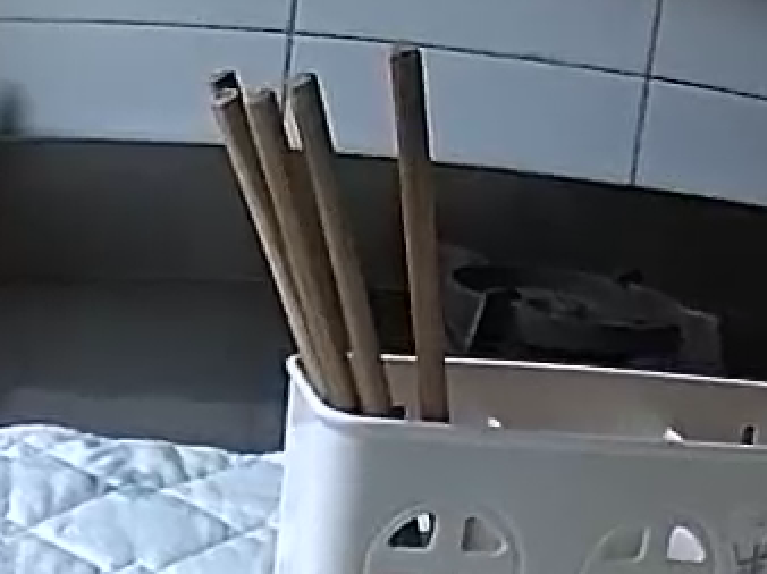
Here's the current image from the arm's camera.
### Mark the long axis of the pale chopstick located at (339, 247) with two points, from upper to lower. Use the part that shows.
(300, 76) and (378, 419)

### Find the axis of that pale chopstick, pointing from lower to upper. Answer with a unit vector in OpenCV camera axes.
[-0.17, -0.86, -0.48]

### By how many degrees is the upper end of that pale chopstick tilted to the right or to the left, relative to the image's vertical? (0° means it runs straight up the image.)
to the left by 13 degrees

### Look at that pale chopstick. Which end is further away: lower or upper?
the lower end

